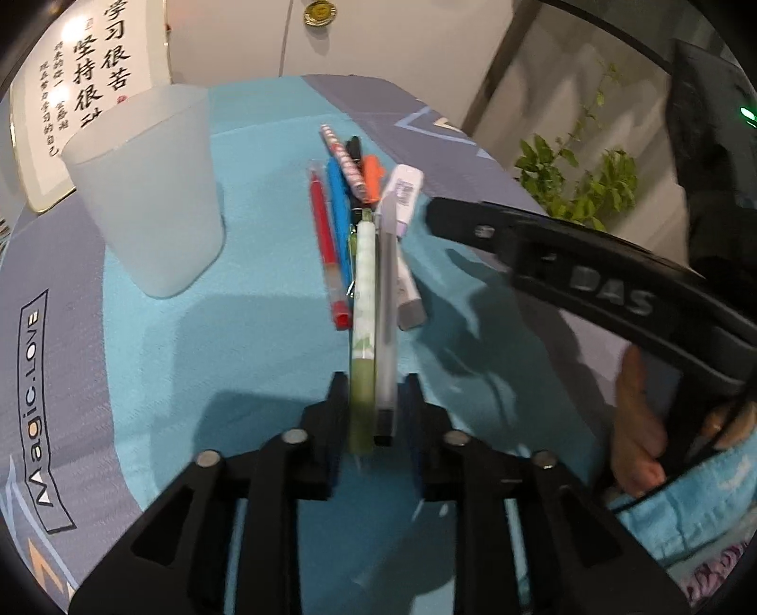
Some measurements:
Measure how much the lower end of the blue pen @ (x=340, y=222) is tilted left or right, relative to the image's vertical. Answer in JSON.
{"direction": "right", "degrees": 6}

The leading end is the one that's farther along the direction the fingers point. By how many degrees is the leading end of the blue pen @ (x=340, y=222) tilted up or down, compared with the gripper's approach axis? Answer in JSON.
{"direction": "up", "degrees": 49}

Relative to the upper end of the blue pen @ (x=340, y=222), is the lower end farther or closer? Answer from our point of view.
Closer

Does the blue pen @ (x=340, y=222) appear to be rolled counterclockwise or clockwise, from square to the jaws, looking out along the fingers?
Counterclockwise

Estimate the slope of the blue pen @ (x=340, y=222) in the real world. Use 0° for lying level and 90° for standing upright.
2°

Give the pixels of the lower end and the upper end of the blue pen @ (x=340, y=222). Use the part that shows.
(x=347, y=288) and (x=335, y=156)

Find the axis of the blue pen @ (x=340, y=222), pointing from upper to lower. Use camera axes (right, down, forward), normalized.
[0.15, 0.89, -0.43]

